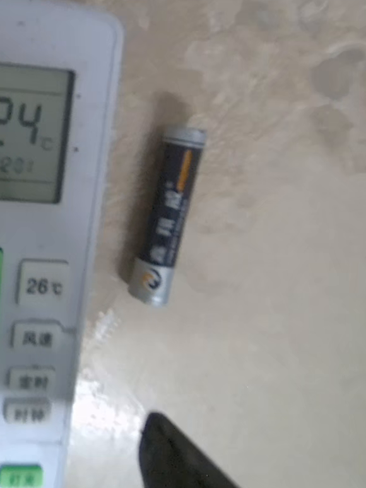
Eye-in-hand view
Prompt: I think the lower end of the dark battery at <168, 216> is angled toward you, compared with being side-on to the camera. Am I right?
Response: no

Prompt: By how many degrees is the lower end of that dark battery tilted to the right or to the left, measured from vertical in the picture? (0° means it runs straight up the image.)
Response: 15 degrees left

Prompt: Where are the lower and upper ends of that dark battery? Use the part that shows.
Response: <145, 302> and <191, 127>

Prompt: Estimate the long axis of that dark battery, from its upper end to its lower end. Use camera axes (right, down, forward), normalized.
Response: [-0.27, 0.94, 0.20]

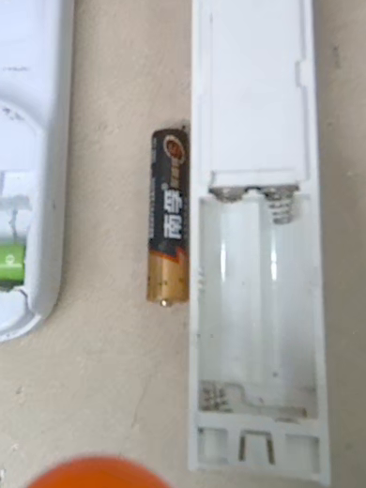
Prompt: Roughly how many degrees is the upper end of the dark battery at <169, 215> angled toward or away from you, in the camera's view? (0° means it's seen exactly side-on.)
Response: 12 degrees away

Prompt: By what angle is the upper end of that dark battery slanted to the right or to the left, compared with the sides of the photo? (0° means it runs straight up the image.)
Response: 1 degree right

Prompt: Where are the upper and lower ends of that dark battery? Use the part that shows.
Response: <171, 125> and <166, 306>

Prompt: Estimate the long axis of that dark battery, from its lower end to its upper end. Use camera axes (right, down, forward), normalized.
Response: [0.03, -0.99, 0.16]

